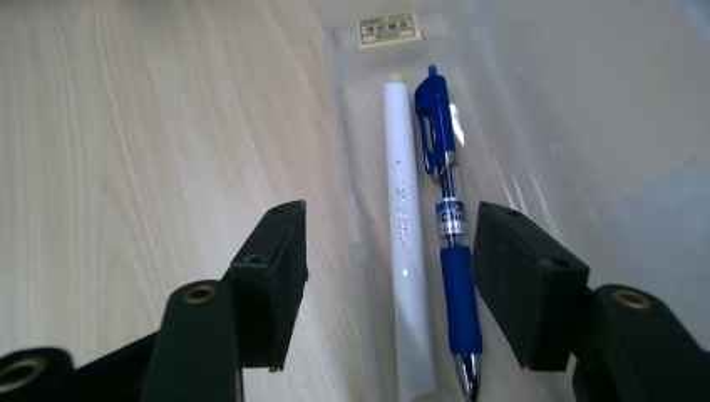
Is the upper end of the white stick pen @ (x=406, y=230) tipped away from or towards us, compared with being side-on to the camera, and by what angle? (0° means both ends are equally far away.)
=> Away by 21°
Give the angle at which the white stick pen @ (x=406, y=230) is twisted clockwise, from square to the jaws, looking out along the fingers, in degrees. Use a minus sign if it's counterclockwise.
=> -1
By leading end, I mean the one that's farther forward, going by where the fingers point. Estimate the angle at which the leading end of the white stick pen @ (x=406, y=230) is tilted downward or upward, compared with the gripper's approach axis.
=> Up by 50°
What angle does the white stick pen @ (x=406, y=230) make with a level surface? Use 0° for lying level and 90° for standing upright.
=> 2°
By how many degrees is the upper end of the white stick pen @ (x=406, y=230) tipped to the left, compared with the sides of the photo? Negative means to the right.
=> 4
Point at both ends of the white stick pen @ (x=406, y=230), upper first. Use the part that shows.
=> (x=395, y=72) and (x=417, y=401)
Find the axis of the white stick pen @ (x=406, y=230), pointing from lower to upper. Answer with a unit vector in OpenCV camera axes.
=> x=-0.01, y=-0.92, z=0.38
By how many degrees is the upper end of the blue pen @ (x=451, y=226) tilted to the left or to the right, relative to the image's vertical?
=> Left by 8°
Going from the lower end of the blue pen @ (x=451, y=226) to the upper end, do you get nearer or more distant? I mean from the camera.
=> More distant
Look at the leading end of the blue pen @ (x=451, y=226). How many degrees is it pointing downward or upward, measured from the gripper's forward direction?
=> Up by 48°
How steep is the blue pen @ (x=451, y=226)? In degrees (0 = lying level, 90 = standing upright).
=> 0°
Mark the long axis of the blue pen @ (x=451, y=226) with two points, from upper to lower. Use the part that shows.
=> (x=427, y=66) and (x=475, y=399)
